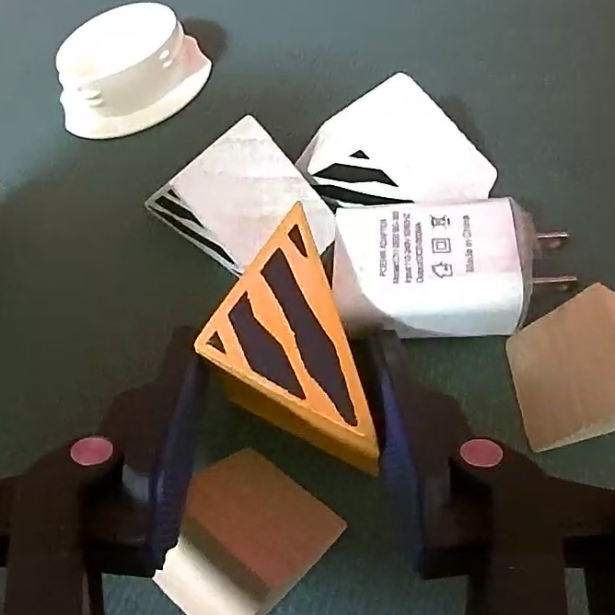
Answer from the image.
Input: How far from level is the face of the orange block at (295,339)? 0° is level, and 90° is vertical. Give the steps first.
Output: Normal (right, down, forward): [0.16, -0.48, -0.86]
Up: [-0.14, -0.49, -0.86]
Result: 17 degrees
